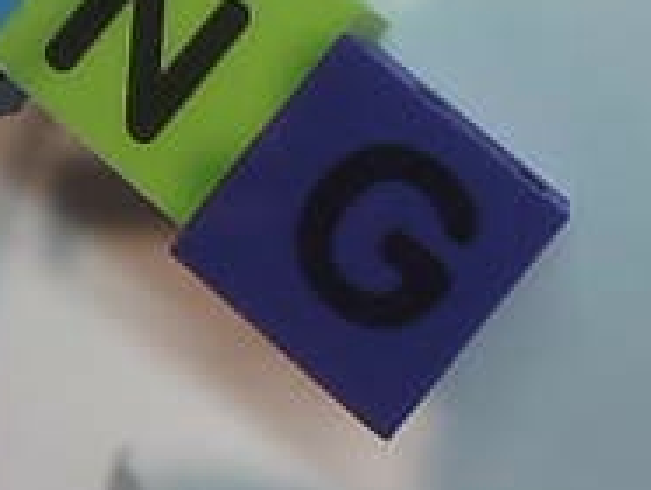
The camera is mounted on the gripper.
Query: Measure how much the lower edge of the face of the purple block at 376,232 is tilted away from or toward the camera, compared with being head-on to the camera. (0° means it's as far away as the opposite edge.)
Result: 5 deg away
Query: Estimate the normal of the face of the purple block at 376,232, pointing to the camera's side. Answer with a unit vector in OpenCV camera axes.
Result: x=-0.15, y=0.10, z=-0.98
